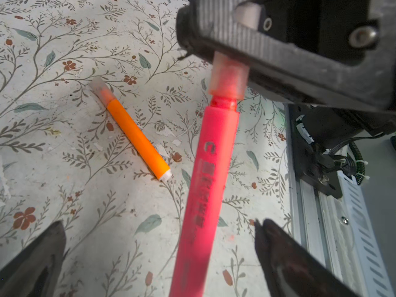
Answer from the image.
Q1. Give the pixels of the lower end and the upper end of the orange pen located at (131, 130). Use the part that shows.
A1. (168, 180) and (93, 79)

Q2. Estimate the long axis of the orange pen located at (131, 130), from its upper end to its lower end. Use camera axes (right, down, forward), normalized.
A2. (0.66, 0.75, -0.08)

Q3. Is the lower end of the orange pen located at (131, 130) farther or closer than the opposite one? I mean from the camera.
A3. closer

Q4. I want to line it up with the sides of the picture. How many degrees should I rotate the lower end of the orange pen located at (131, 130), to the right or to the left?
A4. turn it to the left by 36°

